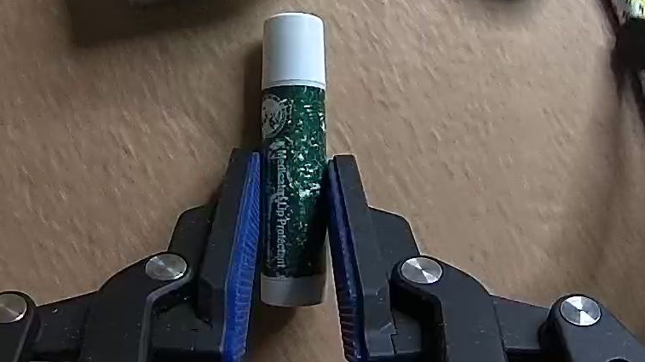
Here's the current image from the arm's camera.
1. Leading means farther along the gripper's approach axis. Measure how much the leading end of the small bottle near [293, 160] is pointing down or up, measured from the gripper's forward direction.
up by 51 degrees
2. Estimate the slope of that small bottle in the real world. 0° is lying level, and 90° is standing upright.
5 degrees
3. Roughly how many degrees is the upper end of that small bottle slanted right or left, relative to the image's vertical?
0 degrees
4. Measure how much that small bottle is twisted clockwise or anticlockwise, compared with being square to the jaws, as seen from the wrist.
0 degrees
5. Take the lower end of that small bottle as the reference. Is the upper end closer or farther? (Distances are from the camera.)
farther
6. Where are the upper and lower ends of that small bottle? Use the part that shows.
[293, 13] and [293, 306]
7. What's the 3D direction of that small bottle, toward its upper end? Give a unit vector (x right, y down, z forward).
[-0.01, -0.99, 0.12]
